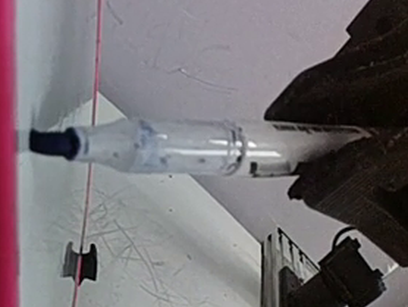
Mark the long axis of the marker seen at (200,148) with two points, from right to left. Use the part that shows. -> (370,148) and (30,150)
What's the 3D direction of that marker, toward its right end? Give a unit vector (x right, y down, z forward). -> [0.82, -0.01, 0.57]
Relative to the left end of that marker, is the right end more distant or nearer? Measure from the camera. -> more distant
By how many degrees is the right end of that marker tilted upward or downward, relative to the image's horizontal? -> 0°
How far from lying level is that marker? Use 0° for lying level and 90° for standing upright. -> 24°
